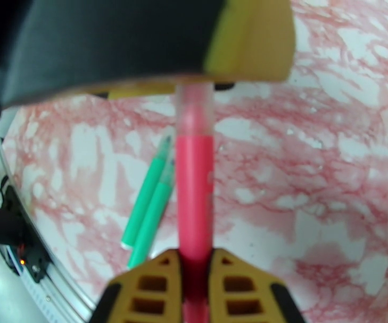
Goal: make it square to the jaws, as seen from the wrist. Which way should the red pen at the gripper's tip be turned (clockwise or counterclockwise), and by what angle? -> 0°
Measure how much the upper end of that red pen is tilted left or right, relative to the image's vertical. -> 0°
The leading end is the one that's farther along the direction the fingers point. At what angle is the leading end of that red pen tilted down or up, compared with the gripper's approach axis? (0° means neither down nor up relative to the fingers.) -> 62° up
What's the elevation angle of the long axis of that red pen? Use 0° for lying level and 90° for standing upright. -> 17°
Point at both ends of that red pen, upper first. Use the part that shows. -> (193, 83) and (195, 322)
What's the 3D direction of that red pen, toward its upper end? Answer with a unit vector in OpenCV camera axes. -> [-0.01, -1.00, -0.02]
